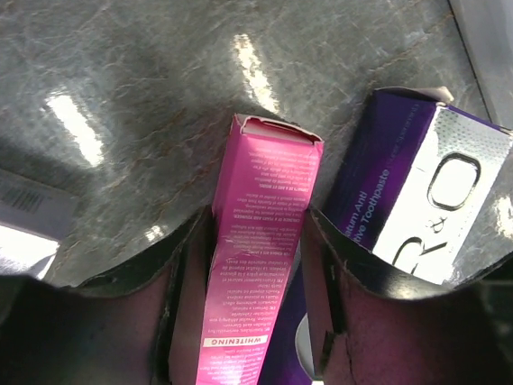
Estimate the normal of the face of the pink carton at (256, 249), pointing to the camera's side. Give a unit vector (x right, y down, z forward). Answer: (0.25, 0.36, -0.90)
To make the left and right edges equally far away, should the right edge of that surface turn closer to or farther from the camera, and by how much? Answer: Turn it closer to the camera by 17°.
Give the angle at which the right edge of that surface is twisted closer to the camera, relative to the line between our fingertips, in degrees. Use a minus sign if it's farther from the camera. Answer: -15
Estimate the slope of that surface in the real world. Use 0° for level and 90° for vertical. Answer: 2°.
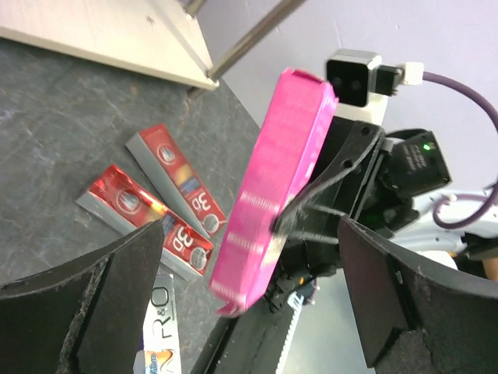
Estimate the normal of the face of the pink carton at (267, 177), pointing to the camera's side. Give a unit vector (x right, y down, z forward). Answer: (-0.28, 0.05, -0.96)
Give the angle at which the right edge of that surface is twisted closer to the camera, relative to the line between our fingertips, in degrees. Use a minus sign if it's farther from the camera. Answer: 15
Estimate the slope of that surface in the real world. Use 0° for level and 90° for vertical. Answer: 68°.
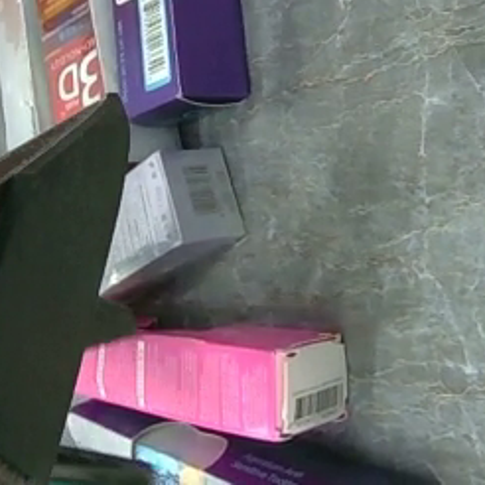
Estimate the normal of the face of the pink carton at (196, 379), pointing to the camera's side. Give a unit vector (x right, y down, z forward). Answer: (-0.75, 0.03, -0.67)
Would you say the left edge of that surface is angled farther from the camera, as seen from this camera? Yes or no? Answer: Yes.
